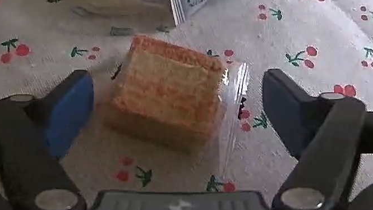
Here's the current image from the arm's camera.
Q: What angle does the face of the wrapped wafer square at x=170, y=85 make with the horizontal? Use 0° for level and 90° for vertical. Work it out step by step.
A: Normal (right, down, forward): [0.07, -0.21, -0.98]
Up: [0.13, -0.44, -0.89]
Result: 14°.
